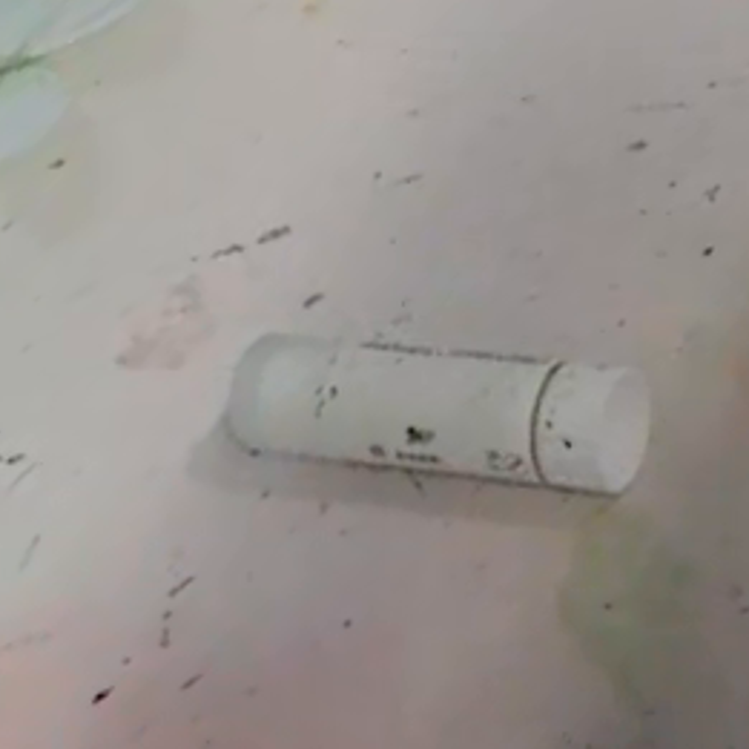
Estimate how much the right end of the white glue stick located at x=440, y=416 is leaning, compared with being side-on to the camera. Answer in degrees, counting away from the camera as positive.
-32
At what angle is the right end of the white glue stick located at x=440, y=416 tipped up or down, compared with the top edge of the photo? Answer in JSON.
{"direction": "down", "degrees": 7}
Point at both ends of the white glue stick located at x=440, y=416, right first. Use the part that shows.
x=645, y=440 and x=226, y=392
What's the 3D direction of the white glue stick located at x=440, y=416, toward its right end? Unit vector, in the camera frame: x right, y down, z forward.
(0.83, 0.12, -0.55)
